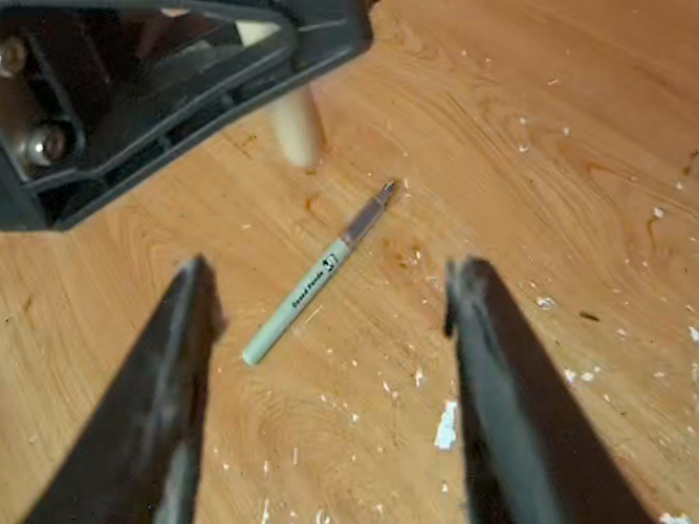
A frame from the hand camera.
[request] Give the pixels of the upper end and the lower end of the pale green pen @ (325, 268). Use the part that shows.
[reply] (396, 182) and (246, 363)
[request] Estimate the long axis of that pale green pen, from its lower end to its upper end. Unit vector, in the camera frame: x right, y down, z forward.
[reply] [0.70, -0.71, 0.06]
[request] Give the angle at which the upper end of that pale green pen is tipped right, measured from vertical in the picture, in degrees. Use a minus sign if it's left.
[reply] 40
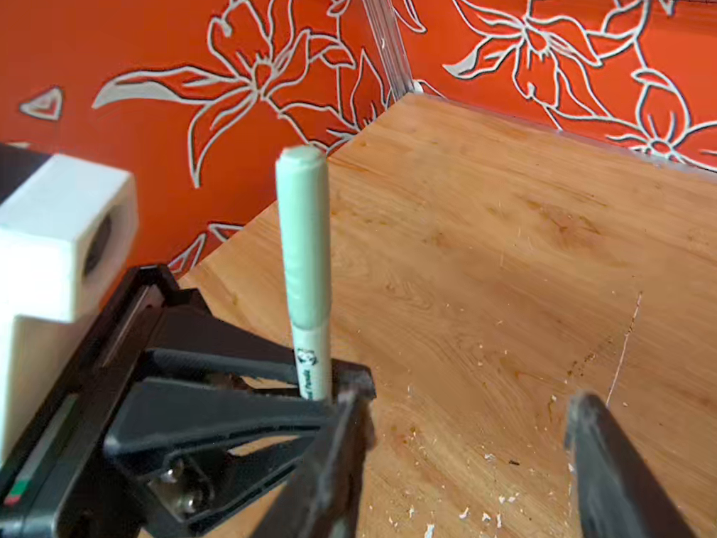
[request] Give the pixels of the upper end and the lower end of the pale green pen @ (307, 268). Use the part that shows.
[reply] (300, 146) and (315, 402)
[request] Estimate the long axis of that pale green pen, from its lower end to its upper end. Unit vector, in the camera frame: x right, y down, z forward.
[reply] [-0.01, -0.69, -0.72]
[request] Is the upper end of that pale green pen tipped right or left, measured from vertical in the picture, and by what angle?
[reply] left by 3°
